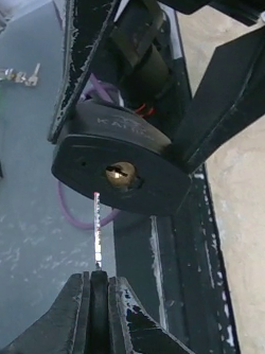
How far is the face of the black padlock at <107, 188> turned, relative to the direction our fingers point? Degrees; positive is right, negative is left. 2
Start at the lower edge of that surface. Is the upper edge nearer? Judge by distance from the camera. yes
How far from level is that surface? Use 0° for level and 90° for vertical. 60°
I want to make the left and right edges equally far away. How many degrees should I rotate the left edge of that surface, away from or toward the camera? turn it 2° away from the camera
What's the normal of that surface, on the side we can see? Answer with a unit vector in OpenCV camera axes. (0.09, 0.44, -0.89)
